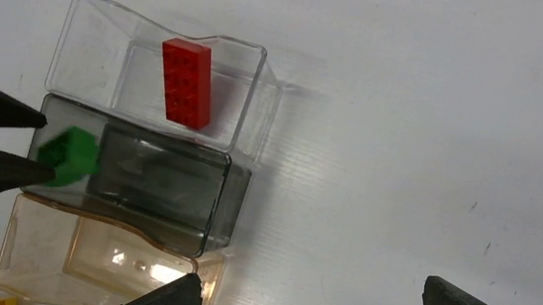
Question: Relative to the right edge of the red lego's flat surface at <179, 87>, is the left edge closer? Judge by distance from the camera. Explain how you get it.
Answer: Normal (right, down, forward): (-0.37, 0.34, -0.86)
Result: no

